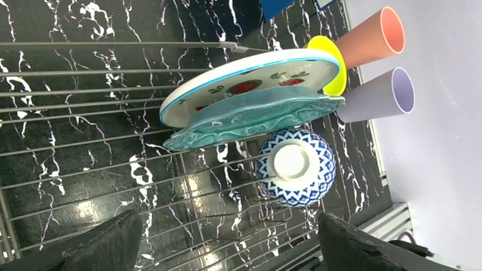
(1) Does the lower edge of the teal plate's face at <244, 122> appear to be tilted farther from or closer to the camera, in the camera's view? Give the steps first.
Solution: Normal (right, down, forward): (0.30, 0.94, -0.18)
Result: Farther
